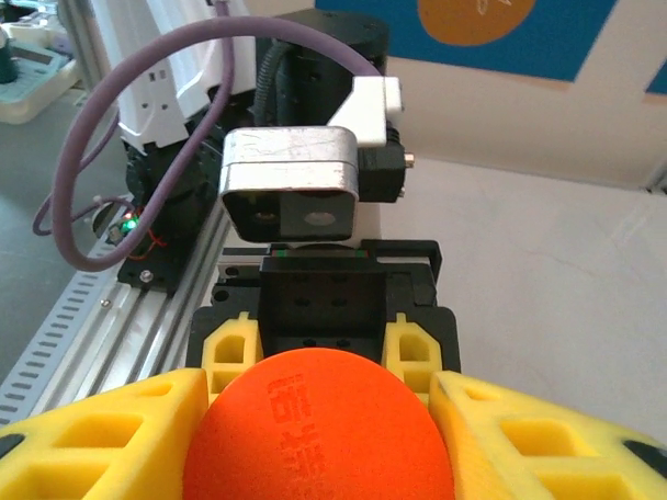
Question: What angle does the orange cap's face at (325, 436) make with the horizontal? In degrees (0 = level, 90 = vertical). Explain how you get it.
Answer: Normal (right, down, forward): (0.00, -0.43, -0.90)
Up: (0.12, -0.66, -0.74)
Result: 18 degrees

